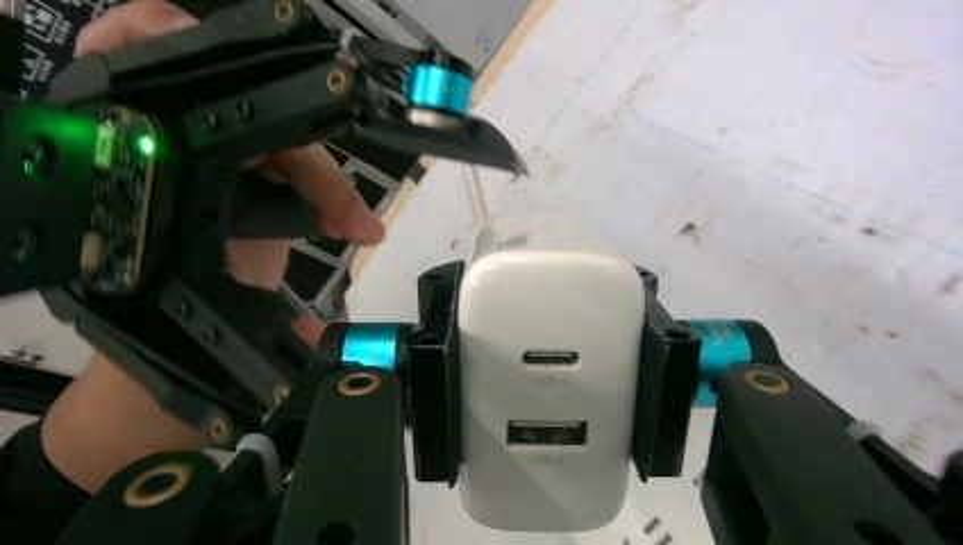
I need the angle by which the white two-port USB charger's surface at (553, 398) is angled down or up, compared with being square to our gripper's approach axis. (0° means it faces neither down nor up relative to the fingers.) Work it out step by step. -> Normal (right, down, forward): [-0.03, 0.23, -0.97]
Fingers: [-0.01, -0.30, 0.96]
Result: up by 4°
